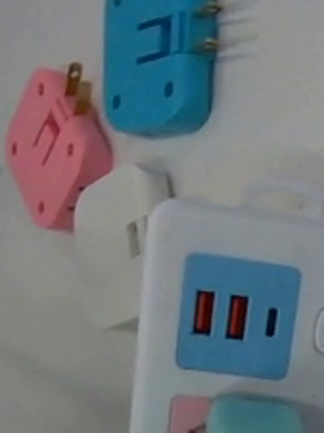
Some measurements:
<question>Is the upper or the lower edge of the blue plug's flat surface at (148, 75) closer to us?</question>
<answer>The lower edge.</answer>
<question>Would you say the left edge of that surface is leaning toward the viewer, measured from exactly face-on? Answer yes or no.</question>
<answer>No.</answer>
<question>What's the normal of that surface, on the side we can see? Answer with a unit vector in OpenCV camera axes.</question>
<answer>(-0.78, -0.11, -0.62)</answer>
